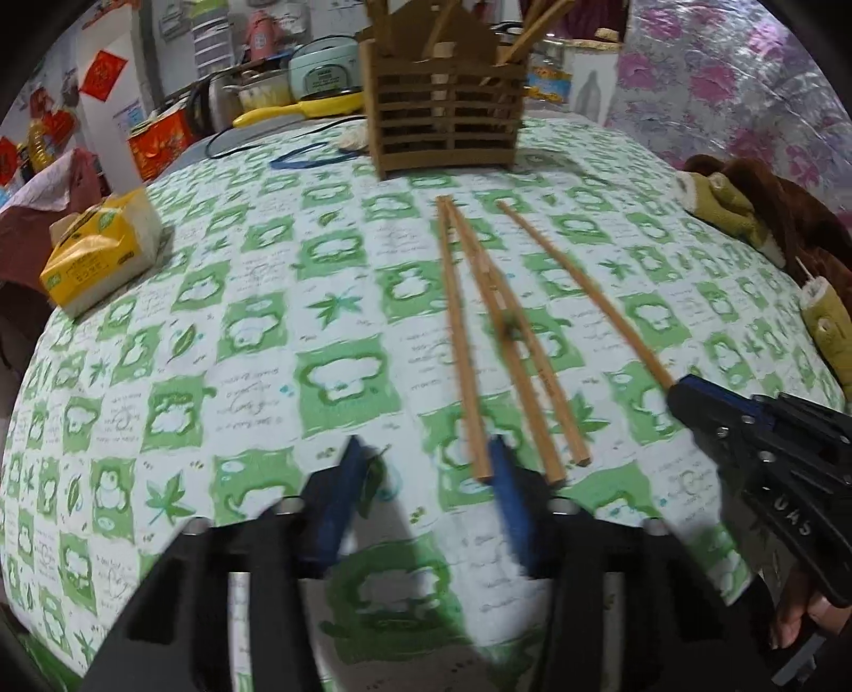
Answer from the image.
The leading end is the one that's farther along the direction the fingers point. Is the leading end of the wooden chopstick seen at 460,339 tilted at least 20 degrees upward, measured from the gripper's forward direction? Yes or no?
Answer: Yes.
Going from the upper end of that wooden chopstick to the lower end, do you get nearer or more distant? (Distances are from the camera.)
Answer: Nearer.
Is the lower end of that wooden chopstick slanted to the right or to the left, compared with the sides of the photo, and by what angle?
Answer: 9 degrees right.
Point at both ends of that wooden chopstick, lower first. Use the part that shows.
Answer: 480,481 and 435,198
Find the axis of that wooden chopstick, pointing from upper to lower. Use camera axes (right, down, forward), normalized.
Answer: (0.06, 0.79, -0.61)
